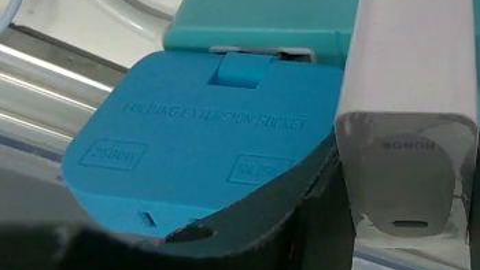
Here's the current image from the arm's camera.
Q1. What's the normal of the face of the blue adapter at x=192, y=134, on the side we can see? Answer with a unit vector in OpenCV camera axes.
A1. x=-0.24, y=-0.55, z=-0.80

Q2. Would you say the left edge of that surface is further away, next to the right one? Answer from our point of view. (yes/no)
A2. yes

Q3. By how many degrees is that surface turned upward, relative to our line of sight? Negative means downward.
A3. 36

